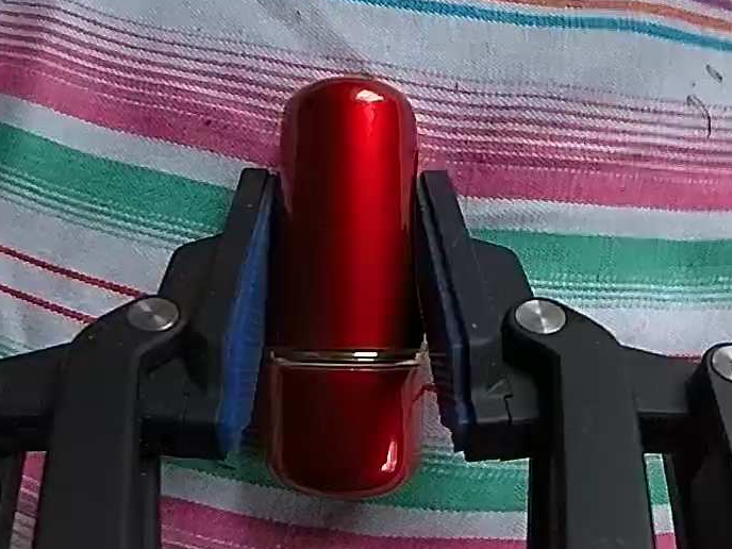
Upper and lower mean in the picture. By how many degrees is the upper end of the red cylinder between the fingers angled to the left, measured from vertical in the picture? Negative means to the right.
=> -1
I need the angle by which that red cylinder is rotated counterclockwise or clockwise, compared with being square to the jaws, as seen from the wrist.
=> 1 degree CW.
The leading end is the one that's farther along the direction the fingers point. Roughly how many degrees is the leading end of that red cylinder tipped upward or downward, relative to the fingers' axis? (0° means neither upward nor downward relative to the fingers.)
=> 50 degrees up.
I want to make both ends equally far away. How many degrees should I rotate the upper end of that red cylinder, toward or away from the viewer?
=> Turn it 2 degrees toward the viewer.
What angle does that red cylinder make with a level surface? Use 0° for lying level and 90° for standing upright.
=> 1 degree.
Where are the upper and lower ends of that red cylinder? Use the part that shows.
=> (347, 78) and (342, 496)
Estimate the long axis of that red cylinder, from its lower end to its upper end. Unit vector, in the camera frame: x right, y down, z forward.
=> x=0.00, y=-1.00, z=0.06
